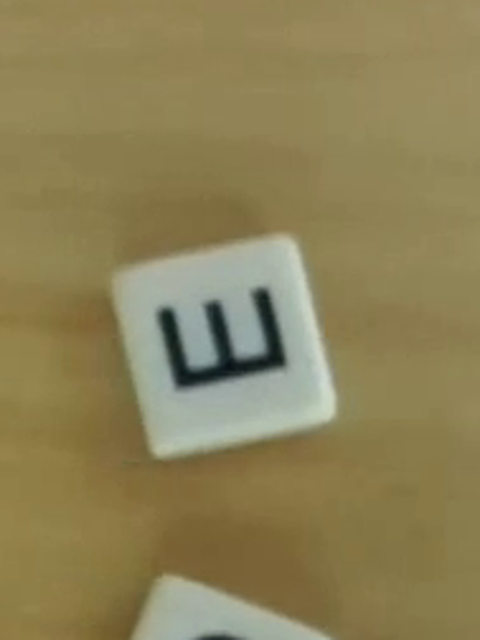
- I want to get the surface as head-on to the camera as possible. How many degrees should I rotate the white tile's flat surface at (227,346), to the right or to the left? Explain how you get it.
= Normal (right, down, forward): x=0.05, y=-0.35, z=-0.94
Result: turn it 3 degrees to the left
